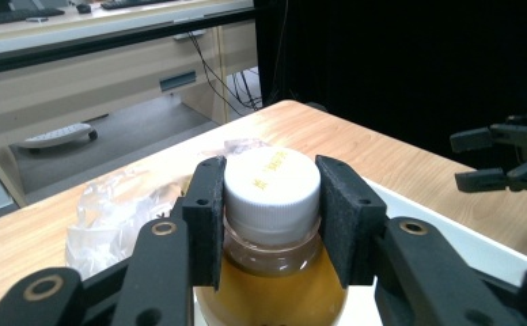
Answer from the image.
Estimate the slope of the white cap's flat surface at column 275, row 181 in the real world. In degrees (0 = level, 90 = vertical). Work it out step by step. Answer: Normal (right, down, forward): (0.02, -0.82, -0.57)
Up: (-0.02, -0.82, -0.57)
Result: 3°
